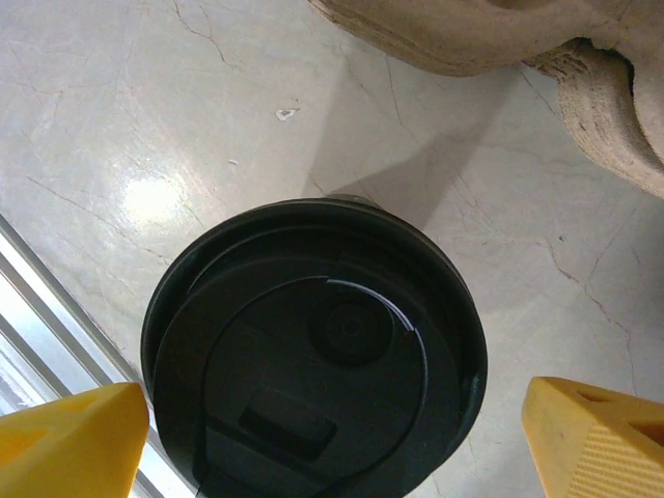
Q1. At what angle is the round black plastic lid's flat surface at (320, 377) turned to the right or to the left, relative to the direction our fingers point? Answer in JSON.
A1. {"direction": "left", "degrees": 3}

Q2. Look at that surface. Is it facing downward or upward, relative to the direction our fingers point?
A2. Up.

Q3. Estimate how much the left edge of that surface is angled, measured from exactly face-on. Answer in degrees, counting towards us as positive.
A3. -6

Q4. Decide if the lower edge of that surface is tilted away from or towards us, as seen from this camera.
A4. Away.

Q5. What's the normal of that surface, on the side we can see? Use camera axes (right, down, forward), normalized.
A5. (-0.06, 0.24, -0.97)

